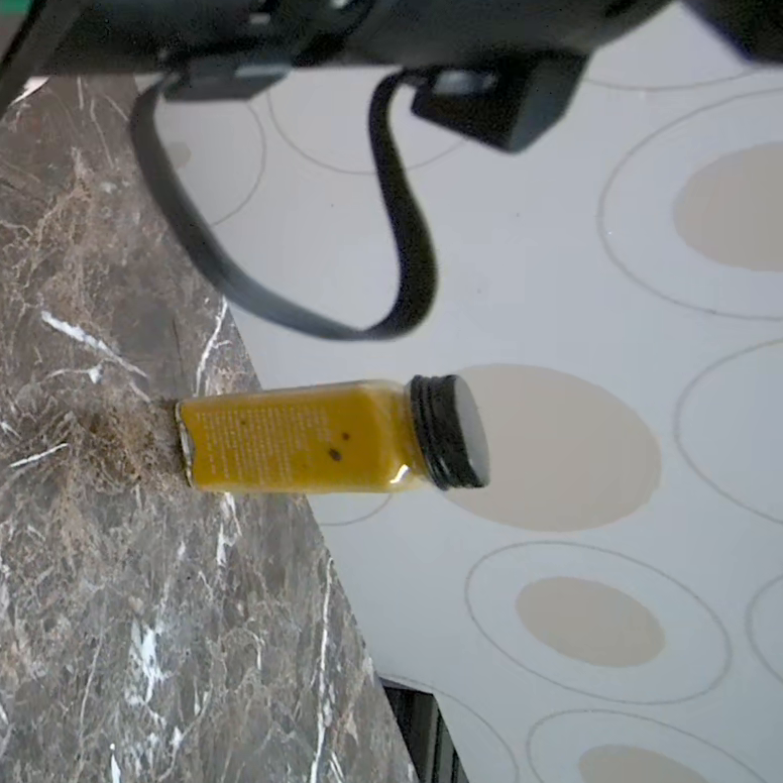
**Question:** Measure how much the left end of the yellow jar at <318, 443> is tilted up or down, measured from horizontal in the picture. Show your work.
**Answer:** Ends: left <182, 450>; right <486, 435>
Result: down by 3°

